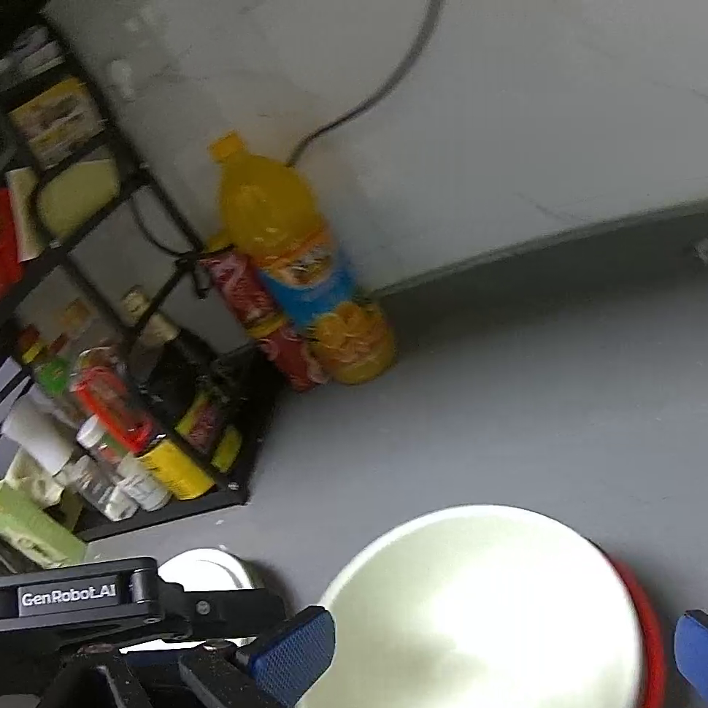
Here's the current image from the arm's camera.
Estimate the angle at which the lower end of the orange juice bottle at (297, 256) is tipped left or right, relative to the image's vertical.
33° right
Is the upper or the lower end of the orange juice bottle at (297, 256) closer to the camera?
The upper end
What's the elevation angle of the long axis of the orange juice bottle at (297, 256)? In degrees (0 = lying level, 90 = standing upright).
85°
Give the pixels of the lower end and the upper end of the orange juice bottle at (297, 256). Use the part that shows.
(375, 376) and (222, 136)
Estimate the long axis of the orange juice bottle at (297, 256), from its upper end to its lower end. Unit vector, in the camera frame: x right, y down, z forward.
(0.51, 0.76, 0.40)
